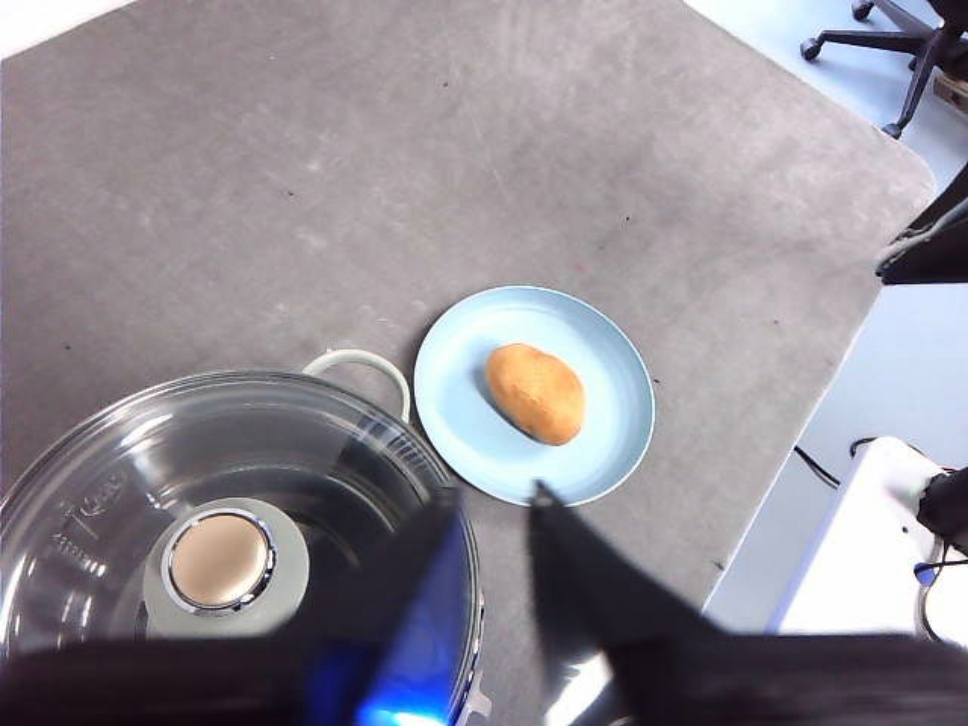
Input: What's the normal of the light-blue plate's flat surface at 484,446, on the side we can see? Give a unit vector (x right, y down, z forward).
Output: x=0.16, y=-0.47, z=-0.87
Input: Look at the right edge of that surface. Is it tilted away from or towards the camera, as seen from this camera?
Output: away from the camera
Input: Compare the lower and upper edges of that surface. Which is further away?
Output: the upper edge
